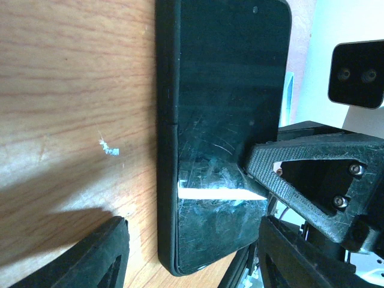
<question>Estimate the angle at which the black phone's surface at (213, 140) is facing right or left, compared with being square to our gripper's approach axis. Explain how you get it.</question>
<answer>Normal (right, down, forward): x=0.55, y=0.25, z=-0.80
Fingers: x=0.00, y=-0.42, z=0.91
Result: 34° right</answer>
